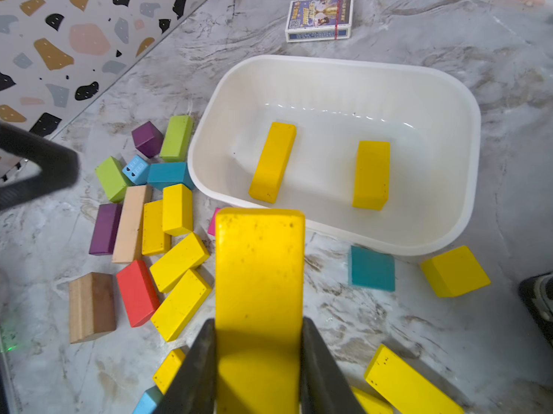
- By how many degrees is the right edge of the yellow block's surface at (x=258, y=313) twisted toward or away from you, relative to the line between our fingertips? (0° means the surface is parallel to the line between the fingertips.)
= 0°
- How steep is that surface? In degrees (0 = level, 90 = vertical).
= 26°
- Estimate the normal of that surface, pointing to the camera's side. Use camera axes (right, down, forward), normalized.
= [0.07, 0.06, -1.00]
